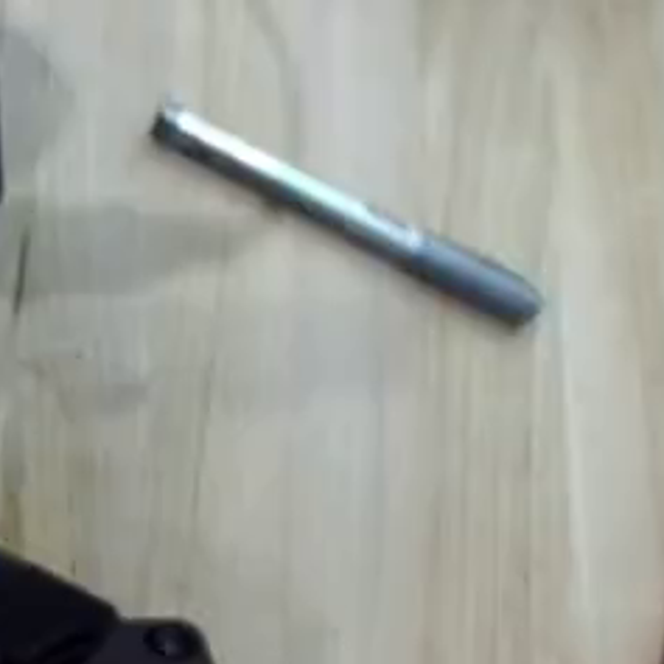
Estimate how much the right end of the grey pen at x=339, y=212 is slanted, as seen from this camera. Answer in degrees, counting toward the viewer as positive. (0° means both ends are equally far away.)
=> -5
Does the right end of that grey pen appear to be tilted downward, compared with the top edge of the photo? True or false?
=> True.
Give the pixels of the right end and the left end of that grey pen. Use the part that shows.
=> x=538, y=311 and x=155, y=120
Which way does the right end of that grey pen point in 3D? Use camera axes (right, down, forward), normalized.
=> (0.86, 0.49, 0.13)
